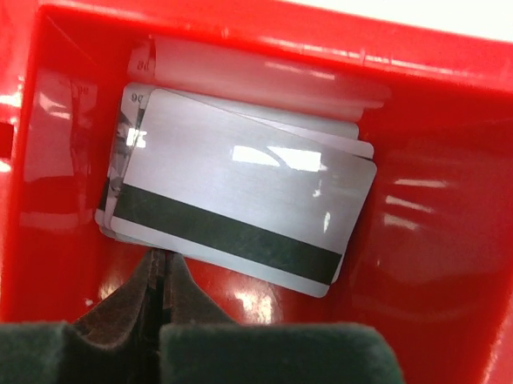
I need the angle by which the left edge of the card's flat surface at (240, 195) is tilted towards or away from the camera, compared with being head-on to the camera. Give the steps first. Normal (right, down, forward): x=0.16, y=0.13, z=-0.98
Result: 7° towards
